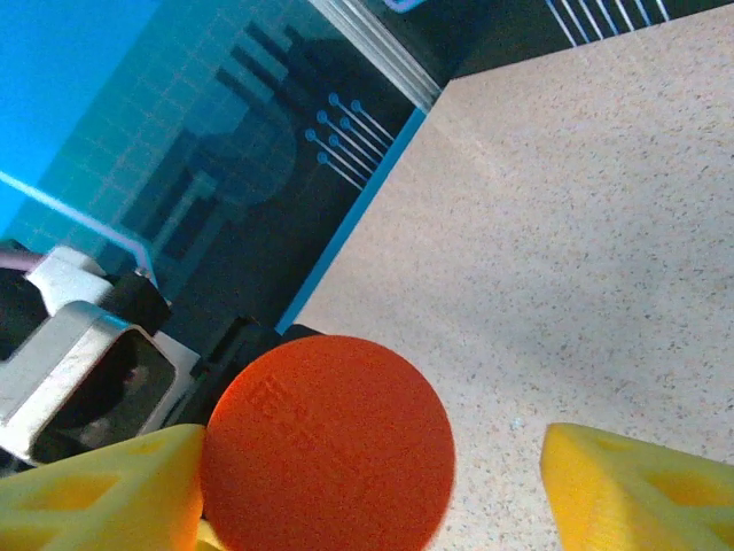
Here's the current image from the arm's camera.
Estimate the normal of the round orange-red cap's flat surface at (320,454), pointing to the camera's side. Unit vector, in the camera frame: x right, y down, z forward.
(0.03, -0.47, -0.88)
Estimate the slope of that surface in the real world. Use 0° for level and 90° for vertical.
51°.
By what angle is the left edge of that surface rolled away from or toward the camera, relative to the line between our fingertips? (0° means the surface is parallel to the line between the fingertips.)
Toward by 3°.
